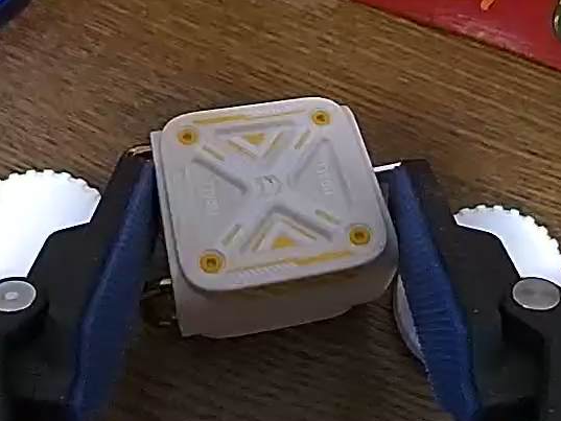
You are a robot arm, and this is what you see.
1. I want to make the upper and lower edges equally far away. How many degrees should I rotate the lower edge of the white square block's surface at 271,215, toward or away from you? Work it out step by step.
Normal (right, down, forward): [0.08, -0.47, -0.88]
Result: turn it away from me by 28°
